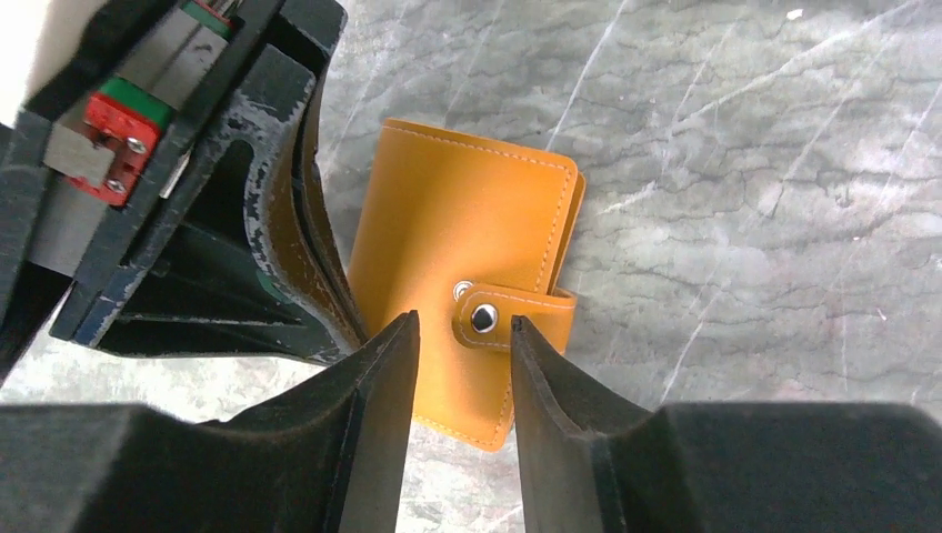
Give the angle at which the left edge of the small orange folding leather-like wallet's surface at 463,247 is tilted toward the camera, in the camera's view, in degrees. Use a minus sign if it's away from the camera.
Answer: -19
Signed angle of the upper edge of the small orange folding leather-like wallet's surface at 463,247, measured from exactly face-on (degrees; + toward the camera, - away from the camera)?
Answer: 1
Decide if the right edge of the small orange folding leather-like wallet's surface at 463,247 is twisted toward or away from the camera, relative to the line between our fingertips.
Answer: Toward.
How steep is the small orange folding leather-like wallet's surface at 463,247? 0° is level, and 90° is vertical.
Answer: 2°.
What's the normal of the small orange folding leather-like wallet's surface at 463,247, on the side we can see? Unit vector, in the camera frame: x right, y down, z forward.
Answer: [-0.32, 0.06, -0.95]
